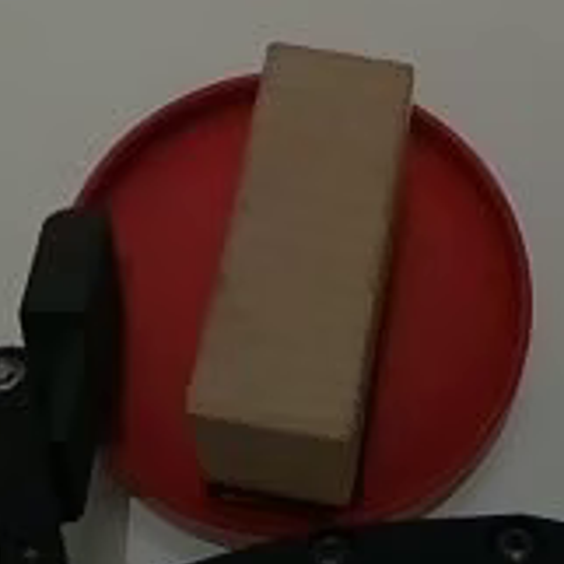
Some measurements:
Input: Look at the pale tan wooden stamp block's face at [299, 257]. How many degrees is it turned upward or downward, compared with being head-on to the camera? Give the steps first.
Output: Normal (right, down, forward): (-0.04, -0.40, -0.92)
Result: upward by 24°
